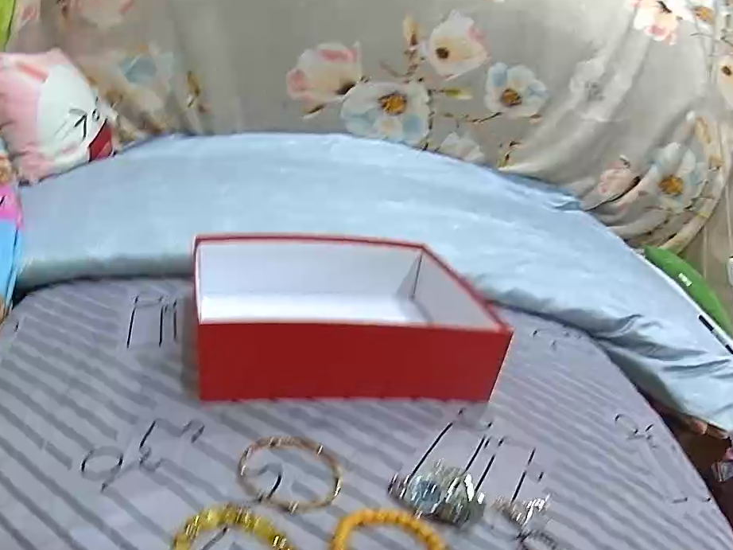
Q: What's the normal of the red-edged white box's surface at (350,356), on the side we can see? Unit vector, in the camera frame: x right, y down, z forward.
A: x=0.28, y=0.41, z=-0.87
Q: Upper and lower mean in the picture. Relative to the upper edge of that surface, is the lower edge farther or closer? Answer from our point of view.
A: farther
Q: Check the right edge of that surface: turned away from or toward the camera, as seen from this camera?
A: away
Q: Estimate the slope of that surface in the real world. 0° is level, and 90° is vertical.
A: 89°
